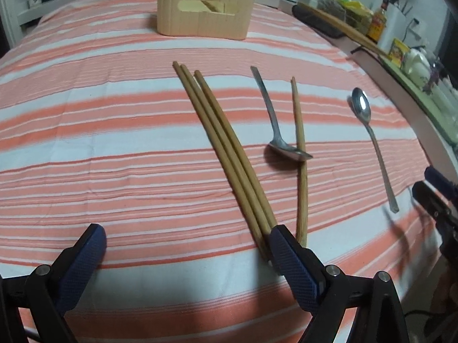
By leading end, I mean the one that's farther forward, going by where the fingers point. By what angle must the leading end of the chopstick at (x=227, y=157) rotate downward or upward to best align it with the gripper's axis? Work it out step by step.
Ends: upper (x=176, y=60); lower (x=271, y=258)
Axis, lower to upper (right, down, forward): (-0.37, -0.81, 0.45)
Fingers: (-0.21, -0.28, 0.94)
Result: Turn it 41° down

